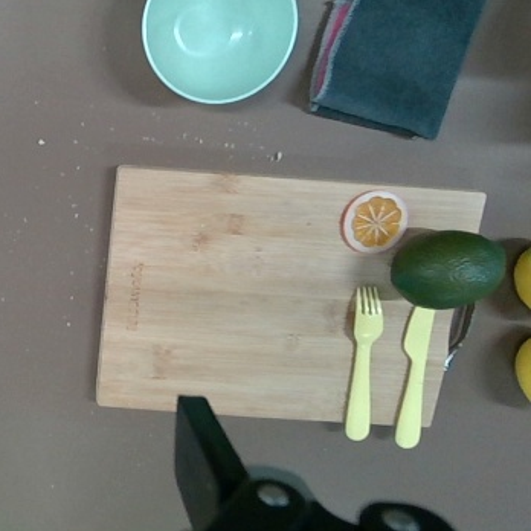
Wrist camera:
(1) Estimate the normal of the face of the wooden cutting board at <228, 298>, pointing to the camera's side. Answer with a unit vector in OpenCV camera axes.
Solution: [0.30, 0.34, -0.89]
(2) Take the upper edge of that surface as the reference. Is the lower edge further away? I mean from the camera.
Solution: yes
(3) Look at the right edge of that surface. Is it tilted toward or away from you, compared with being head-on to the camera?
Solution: away
